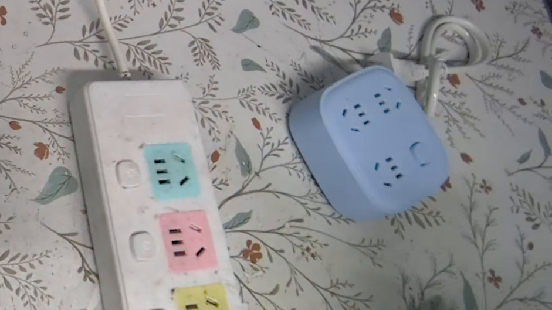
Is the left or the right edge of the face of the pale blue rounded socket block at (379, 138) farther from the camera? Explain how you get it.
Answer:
Normal (right, down, forward): [0.70, -0.28, -0.65]
Result: right
